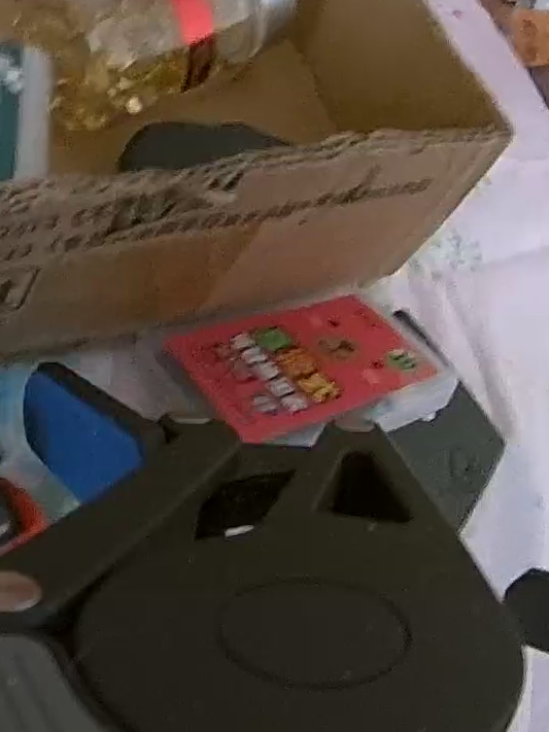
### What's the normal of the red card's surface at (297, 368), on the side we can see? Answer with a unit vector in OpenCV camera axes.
x=0.28, y=-0.77, z=-0.57

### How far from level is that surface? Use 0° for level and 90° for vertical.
27 degrees

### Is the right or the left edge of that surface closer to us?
Left

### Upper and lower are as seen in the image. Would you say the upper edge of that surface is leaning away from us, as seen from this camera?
Yes

